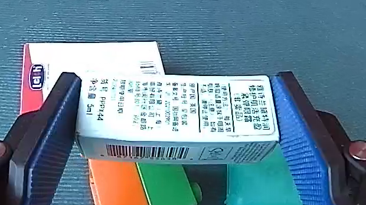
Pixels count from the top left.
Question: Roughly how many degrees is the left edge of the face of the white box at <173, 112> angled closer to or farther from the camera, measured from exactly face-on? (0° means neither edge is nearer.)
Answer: Closer to the camera by 3 degrees

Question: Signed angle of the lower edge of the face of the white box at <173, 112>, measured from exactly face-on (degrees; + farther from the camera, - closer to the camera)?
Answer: -29

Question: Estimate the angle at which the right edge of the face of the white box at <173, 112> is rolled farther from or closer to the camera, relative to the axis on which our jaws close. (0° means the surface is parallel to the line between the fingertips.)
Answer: Farther from the camera by 2 degrees

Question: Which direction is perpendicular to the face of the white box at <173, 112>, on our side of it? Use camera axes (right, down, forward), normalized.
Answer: x=0.06, y=-0.51, z=-0.86

